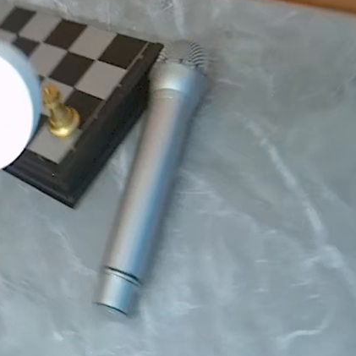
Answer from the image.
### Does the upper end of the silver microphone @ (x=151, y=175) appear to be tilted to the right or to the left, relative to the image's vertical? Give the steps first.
Ends: upper (x=191, y=42); lower (x=111, y=309)
Result: To the right.

